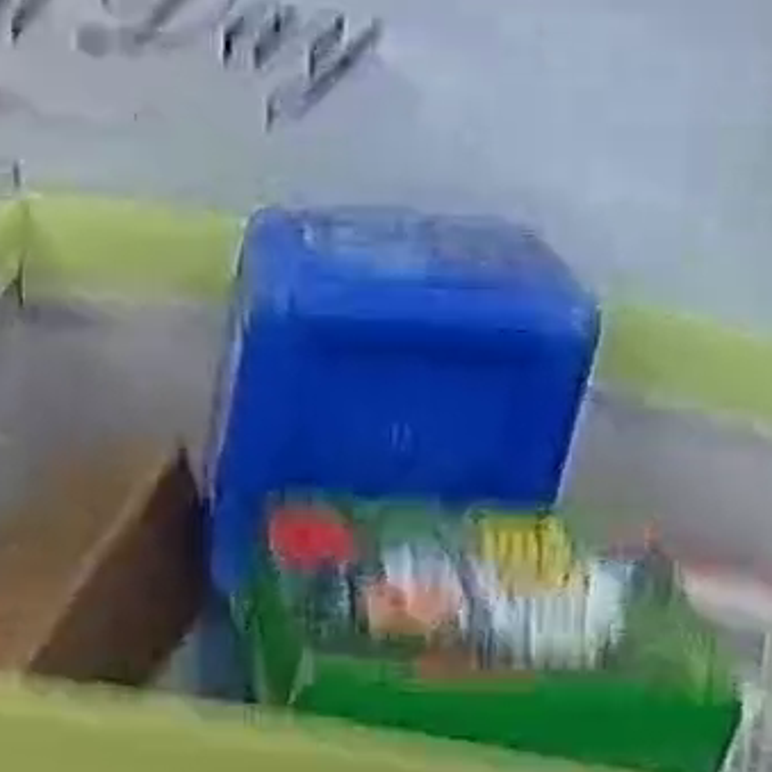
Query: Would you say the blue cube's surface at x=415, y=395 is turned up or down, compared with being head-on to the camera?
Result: Down.
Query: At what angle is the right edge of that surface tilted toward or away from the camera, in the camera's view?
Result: Away from the camera by 5°.
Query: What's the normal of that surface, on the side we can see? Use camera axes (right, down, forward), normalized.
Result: [0.06, 0.28, -0.96]
